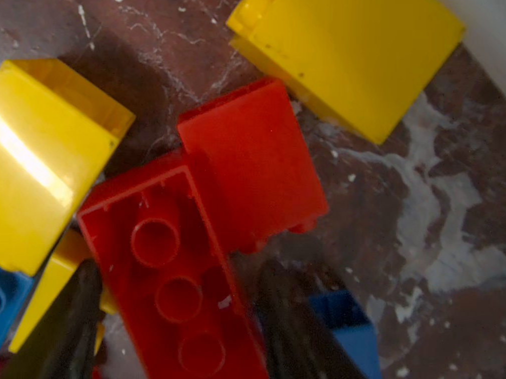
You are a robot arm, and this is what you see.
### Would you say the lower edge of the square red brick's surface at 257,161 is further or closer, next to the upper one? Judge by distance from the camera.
further

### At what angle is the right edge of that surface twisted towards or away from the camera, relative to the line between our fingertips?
0°

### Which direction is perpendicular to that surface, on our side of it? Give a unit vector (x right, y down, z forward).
[0.20, 0.37, -0.91]

